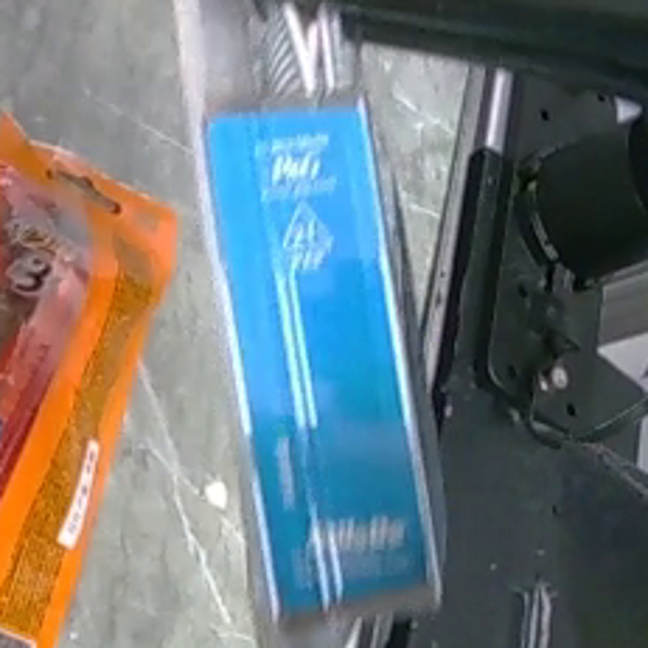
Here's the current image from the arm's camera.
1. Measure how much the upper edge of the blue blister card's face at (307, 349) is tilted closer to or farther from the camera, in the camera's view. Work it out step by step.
Normal (right, down, forward): (0.08, -0.08, -0.99)
Result: 3 deg farther
